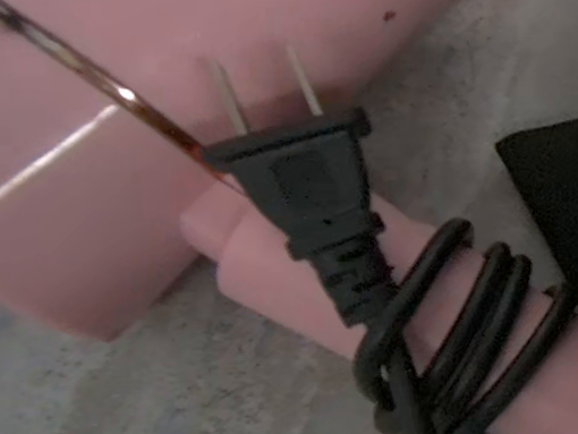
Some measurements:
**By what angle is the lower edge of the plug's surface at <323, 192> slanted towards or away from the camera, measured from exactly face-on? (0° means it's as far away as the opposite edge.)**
away from the camera by 1°

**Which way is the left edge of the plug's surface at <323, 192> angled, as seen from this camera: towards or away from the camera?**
away from the camera

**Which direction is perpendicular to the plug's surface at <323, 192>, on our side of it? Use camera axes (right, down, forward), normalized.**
[-0.21, 0.04, -0.98]

